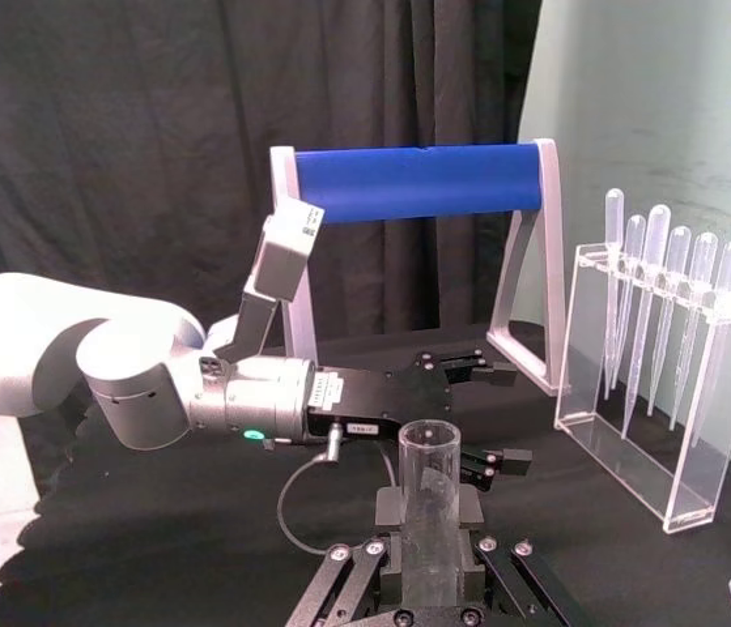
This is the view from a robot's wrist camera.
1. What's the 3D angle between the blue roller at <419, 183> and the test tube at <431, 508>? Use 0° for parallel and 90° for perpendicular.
85 degrees
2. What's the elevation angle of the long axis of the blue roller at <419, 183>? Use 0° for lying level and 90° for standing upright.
1 degree
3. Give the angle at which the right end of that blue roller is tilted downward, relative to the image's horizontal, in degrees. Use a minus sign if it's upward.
-3
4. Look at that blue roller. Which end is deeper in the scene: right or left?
the right end
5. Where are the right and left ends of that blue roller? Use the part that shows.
<541, 177> and <299, 189>
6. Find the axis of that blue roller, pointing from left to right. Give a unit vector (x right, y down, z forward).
(0.97, -0.12, 0.21)
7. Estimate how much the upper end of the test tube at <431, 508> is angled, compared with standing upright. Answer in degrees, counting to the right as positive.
-2
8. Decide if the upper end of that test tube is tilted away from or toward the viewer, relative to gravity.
away from the viewer
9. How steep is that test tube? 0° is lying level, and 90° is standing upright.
68 degrees
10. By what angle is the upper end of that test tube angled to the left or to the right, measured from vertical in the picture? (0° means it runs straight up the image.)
to the left by 1 degree
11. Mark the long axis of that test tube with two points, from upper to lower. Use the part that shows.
<428, 419> and <433, 607>
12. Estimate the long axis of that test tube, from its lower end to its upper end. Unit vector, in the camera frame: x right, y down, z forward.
(-0.03, -1.00, 0.00)
